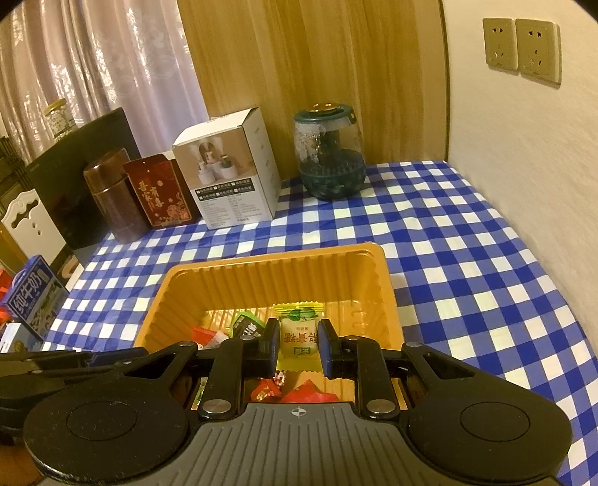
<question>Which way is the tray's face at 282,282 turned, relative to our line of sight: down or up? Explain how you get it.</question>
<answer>Normal (right, down, forward): [-0.12, 0.41, -0.91]
Result: Down</answer>
